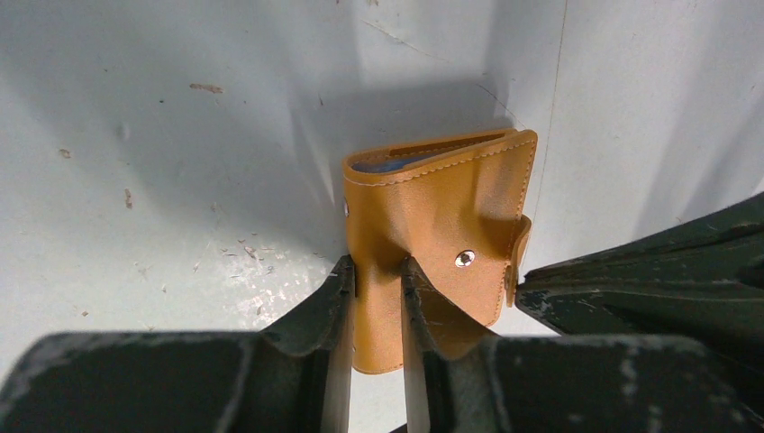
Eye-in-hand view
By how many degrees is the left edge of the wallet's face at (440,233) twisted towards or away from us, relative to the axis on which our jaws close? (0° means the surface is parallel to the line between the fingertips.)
Towards by 26°
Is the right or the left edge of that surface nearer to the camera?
Left
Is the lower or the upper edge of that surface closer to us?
Upper
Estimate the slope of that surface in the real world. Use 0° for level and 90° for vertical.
1°
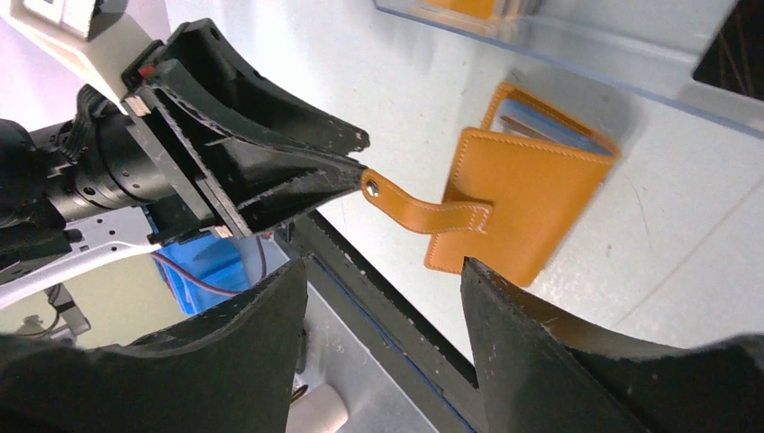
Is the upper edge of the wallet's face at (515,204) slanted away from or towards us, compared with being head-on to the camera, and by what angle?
Towards by 39°
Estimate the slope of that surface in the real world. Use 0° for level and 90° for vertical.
44°
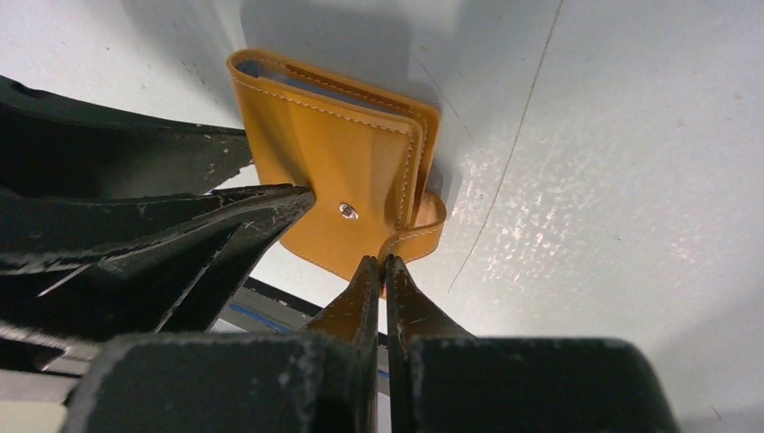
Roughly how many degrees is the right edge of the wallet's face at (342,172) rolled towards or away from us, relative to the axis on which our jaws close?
Towards by 25°
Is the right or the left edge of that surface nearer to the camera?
Right
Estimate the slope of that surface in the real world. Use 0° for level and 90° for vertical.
4°
